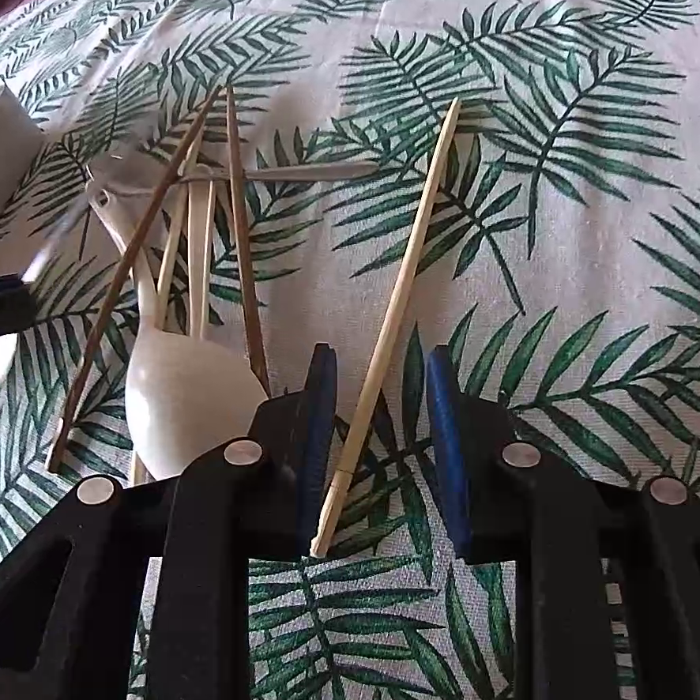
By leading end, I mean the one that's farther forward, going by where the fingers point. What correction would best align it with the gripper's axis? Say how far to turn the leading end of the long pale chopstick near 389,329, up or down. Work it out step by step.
Ends: upper 456,98; lower 317,557
Axis, lower to upper (right, down, forward): [0.30, -0.91, 0.30]
Fingers: [0.06, -0.46, 0.88]
Result: turn it 43 deg down
